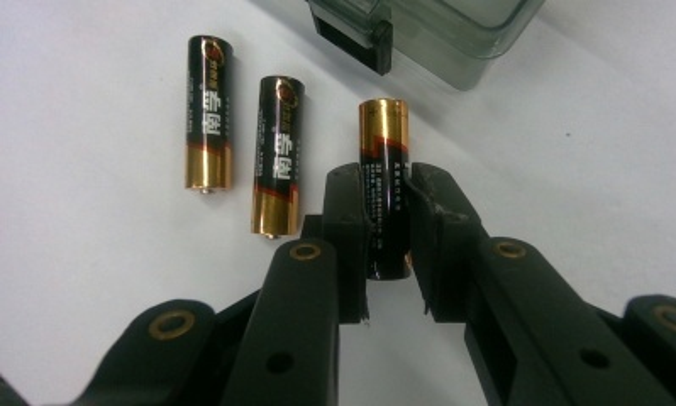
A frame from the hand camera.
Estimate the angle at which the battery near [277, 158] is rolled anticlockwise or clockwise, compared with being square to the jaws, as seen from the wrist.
clockwise by 3°

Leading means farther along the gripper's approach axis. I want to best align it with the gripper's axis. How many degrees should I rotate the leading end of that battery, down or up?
turn it down by 73°

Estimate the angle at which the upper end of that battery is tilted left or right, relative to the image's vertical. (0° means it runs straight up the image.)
right by 3°

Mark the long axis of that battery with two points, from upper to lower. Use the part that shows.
[282, 76] and [273, 237]

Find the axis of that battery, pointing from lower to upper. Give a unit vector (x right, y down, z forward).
[0.05, -1.00, 0.00]

